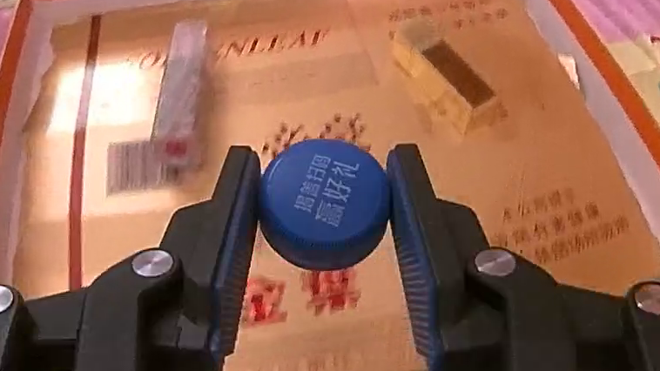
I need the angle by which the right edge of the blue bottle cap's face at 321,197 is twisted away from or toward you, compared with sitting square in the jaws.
2 degrees away from me
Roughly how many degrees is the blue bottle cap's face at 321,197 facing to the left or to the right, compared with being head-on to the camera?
3 degrees to the right
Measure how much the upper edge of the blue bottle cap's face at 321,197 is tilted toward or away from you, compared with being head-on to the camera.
23 degrees away from me
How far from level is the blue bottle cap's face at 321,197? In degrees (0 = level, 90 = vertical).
6 degrees
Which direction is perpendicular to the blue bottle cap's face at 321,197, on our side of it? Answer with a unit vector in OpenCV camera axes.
(0.06, -0.41, -0.91)
